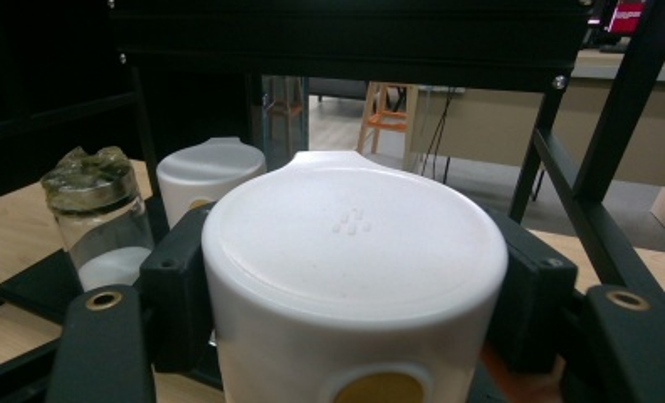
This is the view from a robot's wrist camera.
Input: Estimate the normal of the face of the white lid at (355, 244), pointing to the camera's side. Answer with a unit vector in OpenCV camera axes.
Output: [0.02, -0.86, -0.50]
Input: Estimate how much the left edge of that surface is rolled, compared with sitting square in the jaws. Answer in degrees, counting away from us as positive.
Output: 1
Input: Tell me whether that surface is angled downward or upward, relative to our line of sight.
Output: Up.
